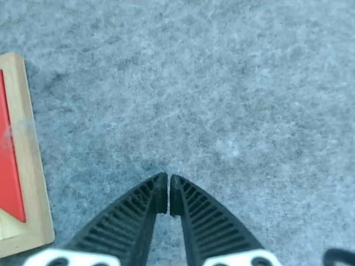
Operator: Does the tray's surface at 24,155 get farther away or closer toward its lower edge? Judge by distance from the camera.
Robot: Closer.
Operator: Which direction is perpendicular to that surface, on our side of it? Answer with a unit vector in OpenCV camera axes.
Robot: (-0.03, -0.23, -0.97)
